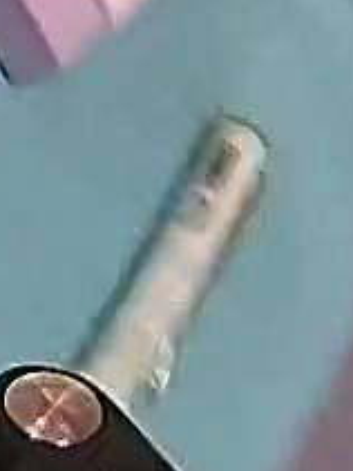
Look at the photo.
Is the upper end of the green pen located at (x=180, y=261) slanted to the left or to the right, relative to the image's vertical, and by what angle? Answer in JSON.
{"direction": "right", "degrees": 28}
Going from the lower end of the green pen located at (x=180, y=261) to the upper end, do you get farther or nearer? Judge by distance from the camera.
farther
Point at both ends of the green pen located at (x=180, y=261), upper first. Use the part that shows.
(x=250, y=121) and (x=103, y=396)
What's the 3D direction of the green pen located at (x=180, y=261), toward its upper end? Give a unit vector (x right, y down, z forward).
[0.40, -0.75, 0.53]
